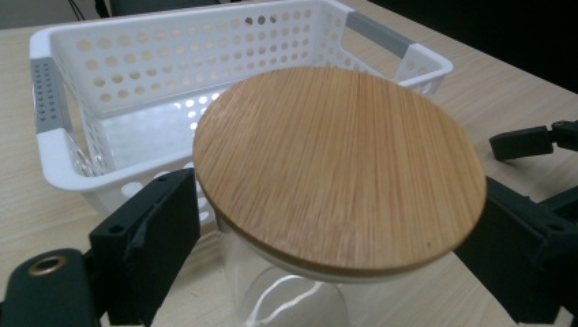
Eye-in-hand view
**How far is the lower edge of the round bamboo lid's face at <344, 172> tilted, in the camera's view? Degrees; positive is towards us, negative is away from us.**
44

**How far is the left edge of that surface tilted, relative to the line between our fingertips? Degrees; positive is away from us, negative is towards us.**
-4

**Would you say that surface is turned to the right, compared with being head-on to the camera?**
yes

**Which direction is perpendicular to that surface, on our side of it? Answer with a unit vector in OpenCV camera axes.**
[0.07, -0.70, -0.71]

